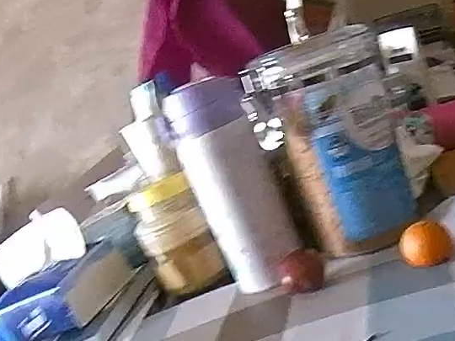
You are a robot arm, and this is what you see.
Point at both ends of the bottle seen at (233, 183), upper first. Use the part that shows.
(194, 81) and (275, 286)
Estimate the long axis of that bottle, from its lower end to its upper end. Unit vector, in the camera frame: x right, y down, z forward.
(-0.38, -0.91, -0.15)
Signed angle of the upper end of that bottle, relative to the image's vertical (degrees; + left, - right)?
22
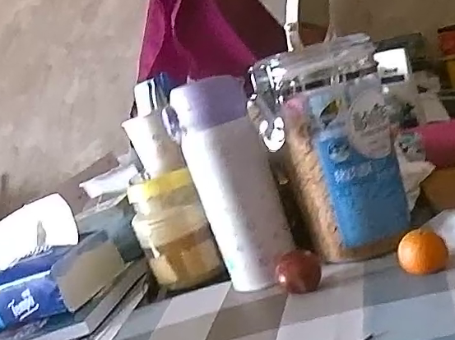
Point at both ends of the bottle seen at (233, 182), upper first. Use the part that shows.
(199, 79) and (268, 286)
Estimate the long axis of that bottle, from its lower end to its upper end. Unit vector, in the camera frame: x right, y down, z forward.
(-0.32, -0.94, -0.12)
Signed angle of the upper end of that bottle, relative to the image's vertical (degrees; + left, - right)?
18
